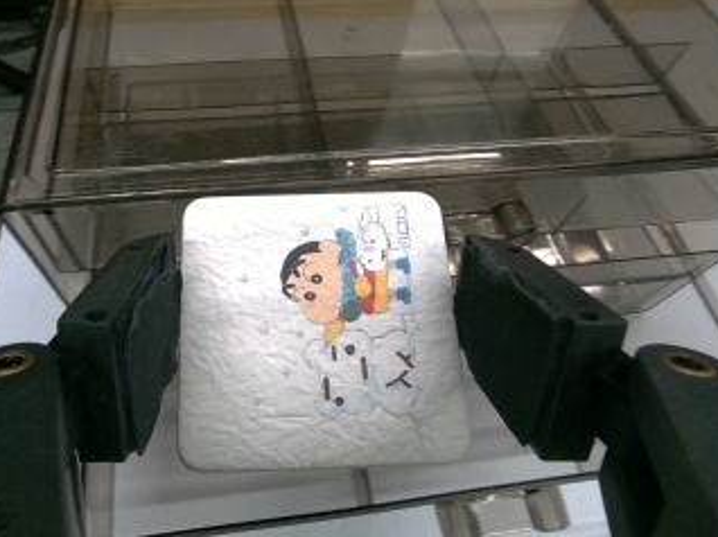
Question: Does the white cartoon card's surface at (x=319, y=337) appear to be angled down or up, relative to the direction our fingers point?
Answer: Up.

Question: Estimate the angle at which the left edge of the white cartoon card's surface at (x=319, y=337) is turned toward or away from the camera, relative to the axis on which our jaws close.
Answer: 1° toward the camera.

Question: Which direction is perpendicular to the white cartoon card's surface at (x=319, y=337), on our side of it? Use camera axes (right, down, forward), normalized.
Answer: [0.17, -0.21, -0.96]

